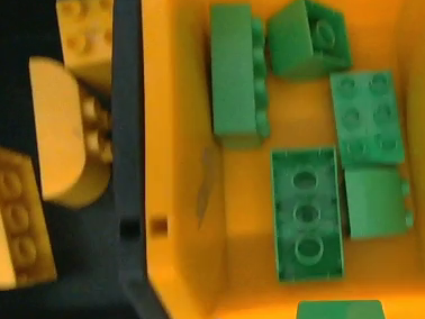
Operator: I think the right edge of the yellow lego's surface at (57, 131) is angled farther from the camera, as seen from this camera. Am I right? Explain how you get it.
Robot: Normal (right, down, forward): x=-0.22, y=-0.20, z=-0.95
Result: Nope.
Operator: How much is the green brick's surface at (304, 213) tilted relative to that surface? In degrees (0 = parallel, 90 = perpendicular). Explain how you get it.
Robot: Normal (right, down, forward): x=-0.28, y=-0.19, z=-0.94
Other normal: x=-0.22, y=-0.20, z=-0.95
Result: 3 degrees.
